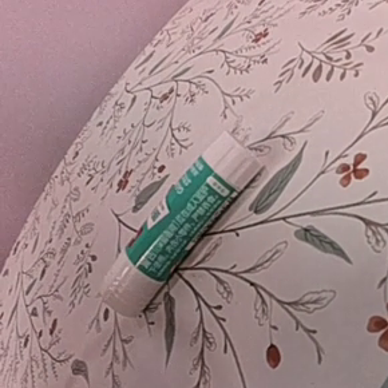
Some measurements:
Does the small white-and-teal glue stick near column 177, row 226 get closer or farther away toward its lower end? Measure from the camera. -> Farther away.
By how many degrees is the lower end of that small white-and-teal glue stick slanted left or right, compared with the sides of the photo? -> 39° left.
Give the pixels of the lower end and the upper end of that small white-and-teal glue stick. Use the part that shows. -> column 113, row 309 and column 246, row 147
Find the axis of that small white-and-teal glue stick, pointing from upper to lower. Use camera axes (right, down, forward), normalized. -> (-0.65, 0.74, 0.18)
